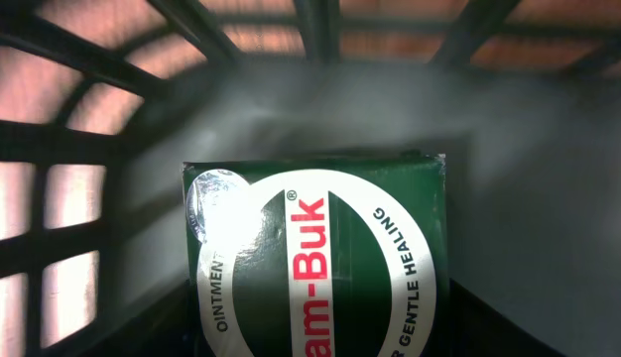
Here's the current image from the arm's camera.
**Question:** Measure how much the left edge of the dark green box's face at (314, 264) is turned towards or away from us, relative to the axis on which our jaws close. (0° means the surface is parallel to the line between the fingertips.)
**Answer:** 1° away

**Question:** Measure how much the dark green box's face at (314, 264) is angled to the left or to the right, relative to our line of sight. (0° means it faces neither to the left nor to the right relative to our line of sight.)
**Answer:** 1° left

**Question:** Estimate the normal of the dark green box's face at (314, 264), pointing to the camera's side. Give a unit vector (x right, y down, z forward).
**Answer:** (-0.03, 0.00, -1.00)

